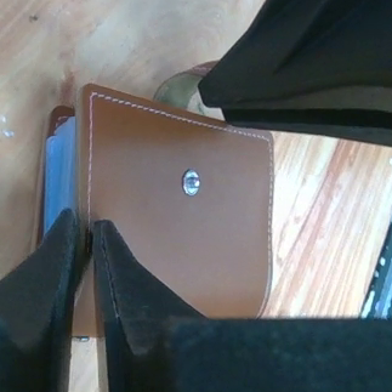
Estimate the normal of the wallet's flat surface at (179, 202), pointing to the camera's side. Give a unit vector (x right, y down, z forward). [0.75, -0.05, -0.66]
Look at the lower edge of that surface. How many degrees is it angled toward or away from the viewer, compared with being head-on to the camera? 3° toward
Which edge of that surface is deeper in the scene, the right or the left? right
